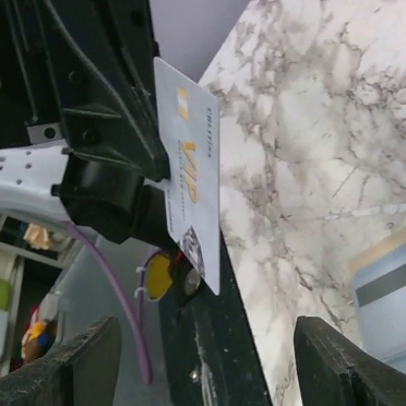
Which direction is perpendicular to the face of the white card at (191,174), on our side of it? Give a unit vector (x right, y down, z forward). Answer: x=-0.90, y=0.24, z=-0.36
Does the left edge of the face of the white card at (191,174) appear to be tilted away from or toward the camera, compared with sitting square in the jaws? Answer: Away from the camera.
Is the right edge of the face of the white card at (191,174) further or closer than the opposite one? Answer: Closer.
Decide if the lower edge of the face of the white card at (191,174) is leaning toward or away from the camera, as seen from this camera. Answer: Away from the camera.
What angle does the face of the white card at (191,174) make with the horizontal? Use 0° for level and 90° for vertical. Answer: 36°.
